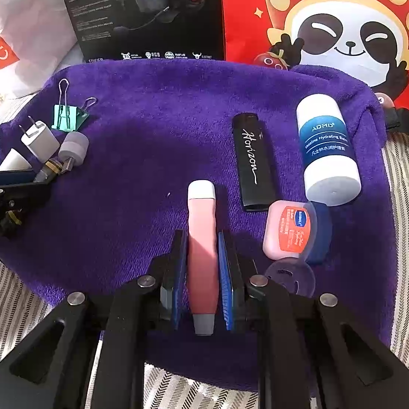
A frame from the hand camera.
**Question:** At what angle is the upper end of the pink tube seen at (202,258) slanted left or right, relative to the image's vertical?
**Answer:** 0°

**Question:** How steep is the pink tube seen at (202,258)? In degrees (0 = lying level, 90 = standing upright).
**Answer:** 2°

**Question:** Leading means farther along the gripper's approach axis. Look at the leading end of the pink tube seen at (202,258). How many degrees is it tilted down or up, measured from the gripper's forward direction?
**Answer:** up by 44°

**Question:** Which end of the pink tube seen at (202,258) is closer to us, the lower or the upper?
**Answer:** lower

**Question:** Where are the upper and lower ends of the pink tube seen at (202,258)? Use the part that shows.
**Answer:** (202,180) and (202,335)

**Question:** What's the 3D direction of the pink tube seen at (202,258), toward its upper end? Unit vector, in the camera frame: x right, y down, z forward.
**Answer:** (-0.01, -0.91, 0.42)

